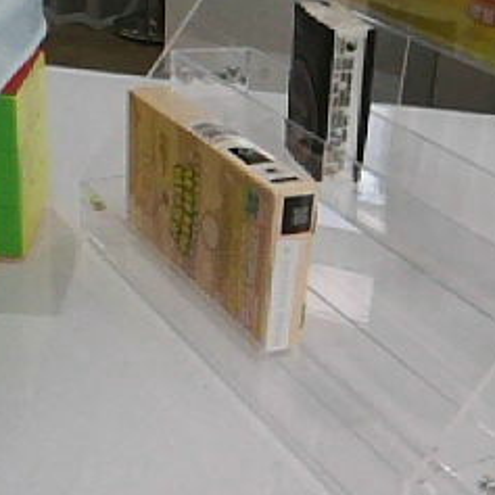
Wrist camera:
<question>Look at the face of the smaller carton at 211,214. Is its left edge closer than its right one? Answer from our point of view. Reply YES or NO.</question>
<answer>NO</answer>
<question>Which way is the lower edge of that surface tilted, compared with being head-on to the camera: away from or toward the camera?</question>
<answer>Away.</answer>
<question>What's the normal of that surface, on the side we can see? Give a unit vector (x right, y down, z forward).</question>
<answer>[-0.86, 0.14, -0.48]</answer>
